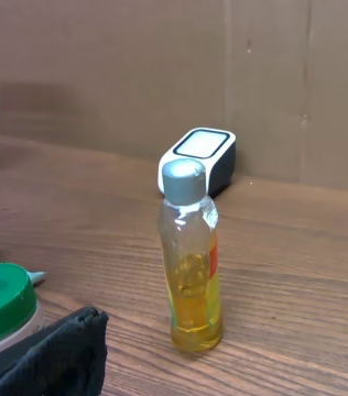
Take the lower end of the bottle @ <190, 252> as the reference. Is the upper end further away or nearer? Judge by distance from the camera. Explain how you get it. Ends: upper <182, 158>; lower <198, 350>
Axis, lower to upper (right, down, forward): x=-0.09, y=-0.93, z=-0.35
Result: Nearer.
